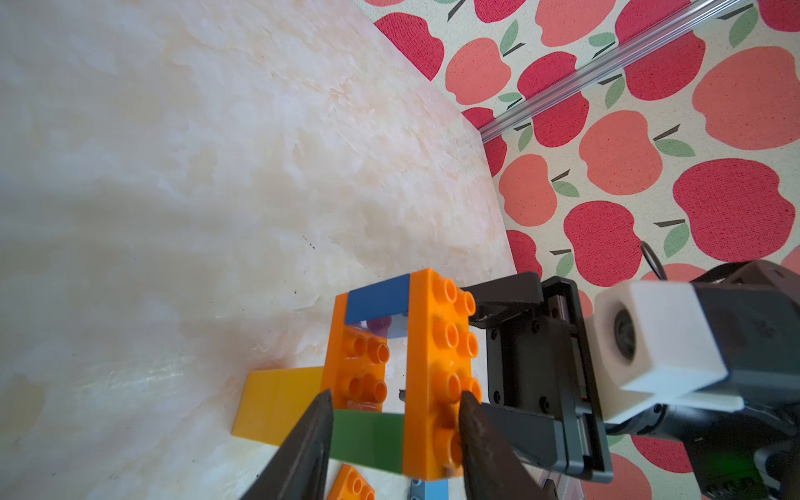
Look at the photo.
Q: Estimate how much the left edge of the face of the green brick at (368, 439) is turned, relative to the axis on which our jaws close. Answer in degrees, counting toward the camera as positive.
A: -36
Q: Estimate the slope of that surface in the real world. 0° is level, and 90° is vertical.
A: 86 degrees
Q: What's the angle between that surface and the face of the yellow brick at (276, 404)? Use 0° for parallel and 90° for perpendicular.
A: 4 degrees
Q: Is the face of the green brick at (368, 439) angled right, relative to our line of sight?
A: no
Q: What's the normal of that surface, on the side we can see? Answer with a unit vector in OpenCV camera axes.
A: [-0.58, -0.37, -0.73]
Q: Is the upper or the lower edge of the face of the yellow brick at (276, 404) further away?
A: the upper edge
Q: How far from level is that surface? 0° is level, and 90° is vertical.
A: 90 degrees
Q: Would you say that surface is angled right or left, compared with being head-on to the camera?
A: left
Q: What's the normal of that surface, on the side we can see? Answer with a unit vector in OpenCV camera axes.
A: [-0.63, -0.35, -0.69]
